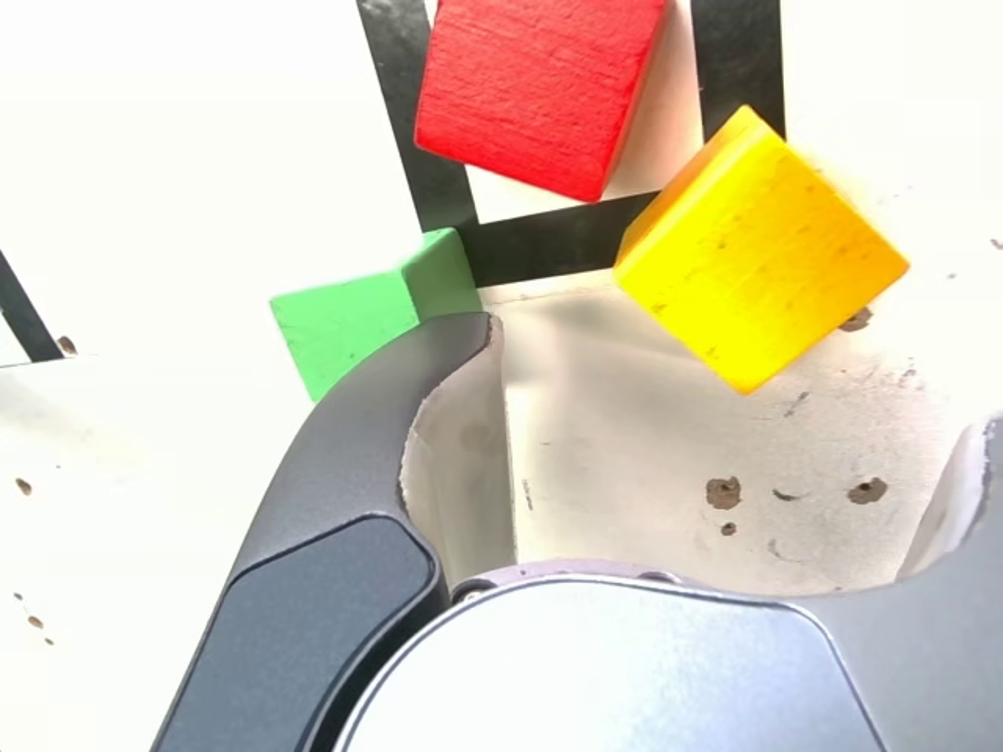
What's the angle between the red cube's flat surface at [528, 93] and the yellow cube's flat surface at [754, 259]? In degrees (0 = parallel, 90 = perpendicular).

1 degree.

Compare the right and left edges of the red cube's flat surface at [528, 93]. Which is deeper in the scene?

Left.

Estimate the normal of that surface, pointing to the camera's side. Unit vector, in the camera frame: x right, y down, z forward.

(-0.26, 0.45, -0.85)

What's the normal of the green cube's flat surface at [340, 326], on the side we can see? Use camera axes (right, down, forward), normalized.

(-0.26, 0.45, -0.86)

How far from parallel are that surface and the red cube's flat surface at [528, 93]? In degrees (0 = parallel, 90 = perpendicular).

0 degrees.

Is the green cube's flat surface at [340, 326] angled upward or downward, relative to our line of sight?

Down.

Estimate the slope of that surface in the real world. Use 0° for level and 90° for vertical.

1 degree.

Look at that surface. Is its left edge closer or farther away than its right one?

Farther away.

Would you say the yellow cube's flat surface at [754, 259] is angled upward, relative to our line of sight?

No.

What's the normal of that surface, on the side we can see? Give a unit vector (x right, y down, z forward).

(-0.27, 0.45, -0.85)

